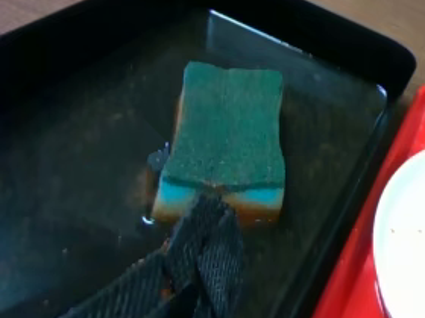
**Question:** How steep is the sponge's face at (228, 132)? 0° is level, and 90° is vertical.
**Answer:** 5°

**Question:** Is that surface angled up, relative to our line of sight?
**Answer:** Yep

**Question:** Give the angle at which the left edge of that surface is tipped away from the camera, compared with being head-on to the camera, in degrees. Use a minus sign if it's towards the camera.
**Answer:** -5

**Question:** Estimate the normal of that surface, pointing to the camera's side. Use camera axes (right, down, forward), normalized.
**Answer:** x=0.04, y=-0.63, z=-0.78

